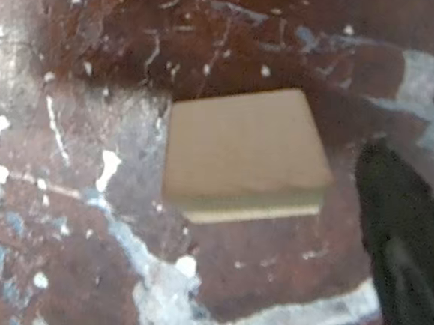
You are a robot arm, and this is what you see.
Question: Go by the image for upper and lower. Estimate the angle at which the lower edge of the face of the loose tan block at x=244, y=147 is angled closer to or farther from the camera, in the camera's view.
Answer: 51 deg closer.

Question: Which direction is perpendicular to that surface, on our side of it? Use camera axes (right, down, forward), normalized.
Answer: (-0.11, -0.76, -0.64)

